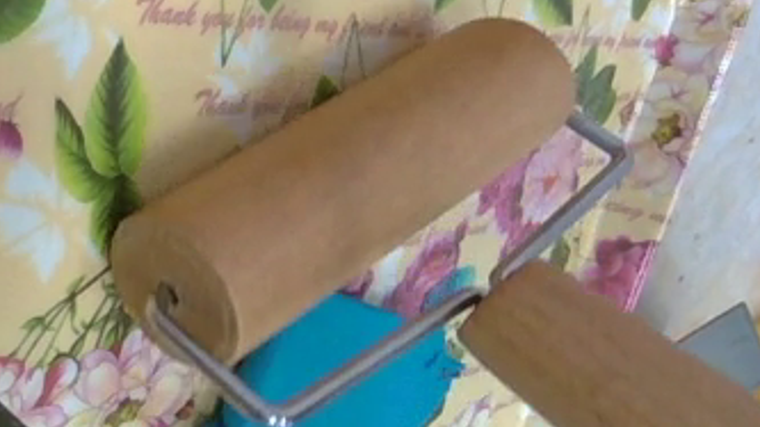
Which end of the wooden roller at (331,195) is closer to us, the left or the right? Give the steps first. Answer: Ends: right (558,51); left (135,319)
Axis, left to right (right, down, forward): [0.57, -0.42, 0.70]
Result: left
